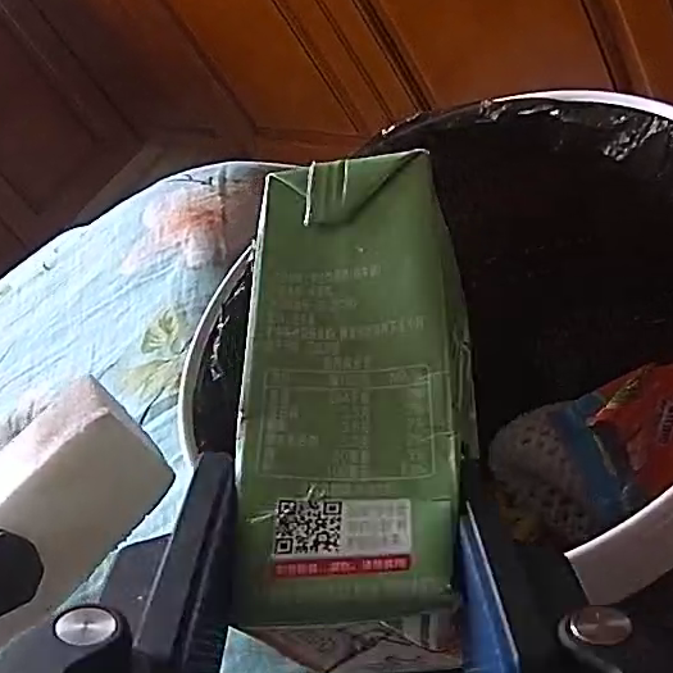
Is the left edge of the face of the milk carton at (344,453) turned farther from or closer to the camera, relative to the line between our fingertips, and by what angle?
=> 5° farther from the camera.
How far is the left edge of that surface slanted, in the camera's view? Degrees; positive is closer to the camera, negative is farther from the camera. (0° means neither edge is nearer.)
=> -4
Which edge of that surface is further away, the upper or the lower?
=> The upper edge.
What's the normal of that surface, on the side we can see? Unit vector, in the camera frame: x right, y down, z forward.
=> (-0.08, -0.52, -0.85)
